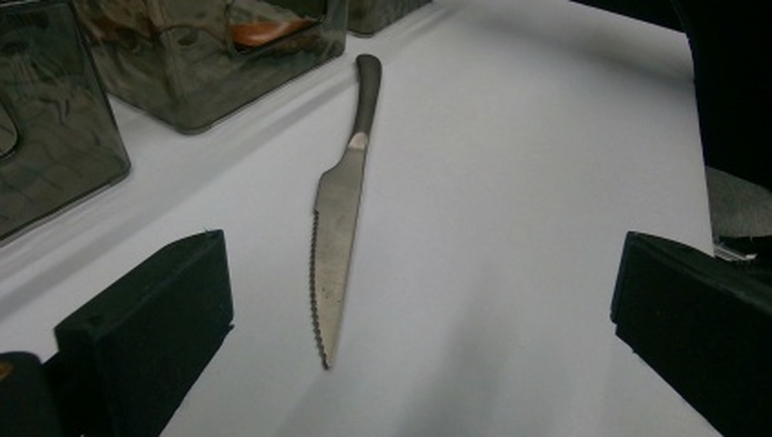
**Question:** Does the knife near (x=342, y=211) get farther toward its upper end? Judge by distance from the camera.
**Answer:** Yes

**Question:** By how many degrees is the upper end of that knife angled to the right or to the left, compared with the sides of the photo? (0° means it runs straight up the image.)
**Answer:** 12° right

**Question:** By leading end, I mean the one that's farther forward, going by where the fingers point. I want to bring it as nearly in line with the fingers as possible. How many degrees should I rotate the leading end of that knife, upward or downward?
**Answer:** Turn it 30° down

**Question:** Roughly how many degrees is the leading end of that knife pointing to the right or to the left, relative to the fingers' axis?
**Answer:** 5° right

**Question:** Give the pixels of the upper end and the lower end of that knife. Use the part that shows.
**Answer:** (x=375, y=56) and (x=309, y=366)

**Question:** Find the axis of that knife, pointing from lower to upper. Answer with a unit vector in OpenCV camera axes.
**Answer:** [0.08, -0.73, 0.68]

